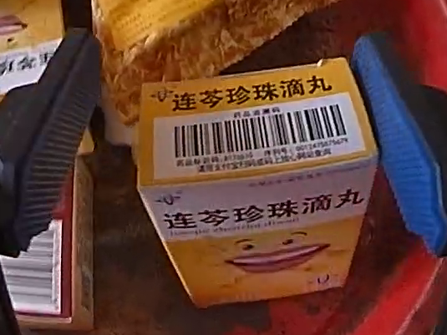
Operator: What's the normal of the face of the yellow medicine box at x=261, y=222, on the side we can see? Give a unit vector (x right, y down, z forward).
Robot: (0.06, 0.85, -0.52)
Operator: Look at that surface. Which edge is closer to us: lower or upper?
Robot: upper
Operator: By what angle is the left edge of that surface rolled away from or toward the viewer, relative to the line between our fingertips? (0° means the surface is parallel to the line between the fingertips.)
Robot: 3° toward
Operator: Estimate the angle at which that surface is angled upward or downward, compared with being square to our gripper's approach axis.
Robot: 13° down
